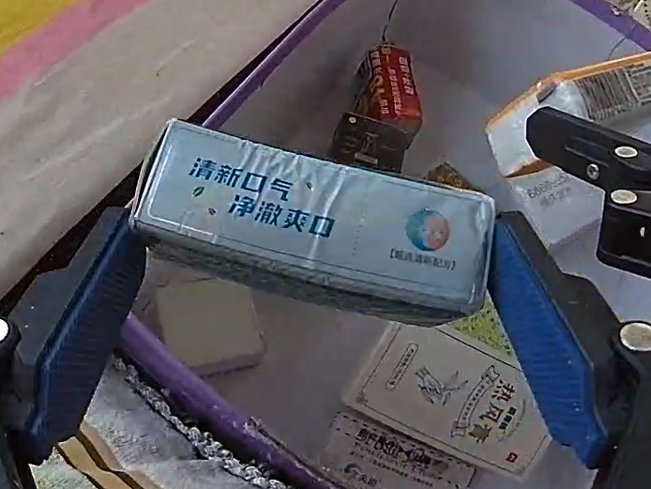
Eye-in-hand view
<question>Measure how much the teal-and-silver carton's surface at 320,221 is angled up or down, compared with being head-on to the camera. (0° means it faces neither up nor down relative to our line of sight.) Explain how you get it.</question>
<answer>Normal (right, down, forward): [0.07, -0.14, -0.99]
Result: up by 11°</answer>
